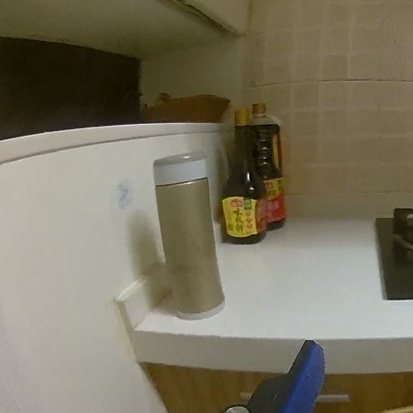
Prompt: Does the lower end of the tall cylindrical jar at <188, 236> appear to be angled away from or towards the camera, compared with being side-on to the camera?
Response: Away.

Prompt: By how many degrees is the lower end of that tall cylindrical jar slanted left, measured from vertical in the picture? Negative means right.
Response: -9

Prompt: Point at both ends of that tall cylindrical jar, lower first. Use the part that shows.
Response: <205, 317> and <179, 154>

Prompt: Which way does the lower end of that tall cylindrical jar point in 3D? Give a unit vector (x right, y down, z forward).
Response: (0.14, 0.98, 0.16)

